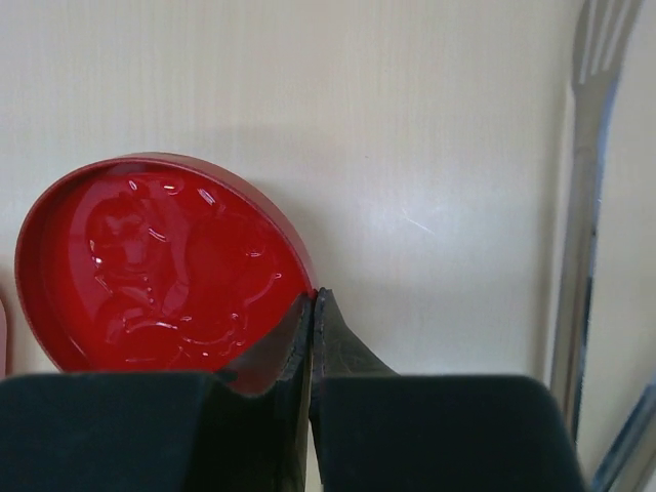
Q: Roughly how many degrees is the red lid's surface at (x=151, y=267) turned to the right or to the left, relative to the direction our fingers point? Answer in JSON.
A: {"direction": "left", "degrees": 3}
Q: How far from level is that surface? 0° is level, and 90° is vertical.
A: 16°.
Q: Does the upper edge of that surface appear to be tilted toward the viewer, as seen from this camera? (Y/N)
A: Y
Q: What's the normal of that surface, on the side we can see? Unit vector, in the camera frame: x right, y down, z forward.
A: (-0.06, 0.28, -0.96)
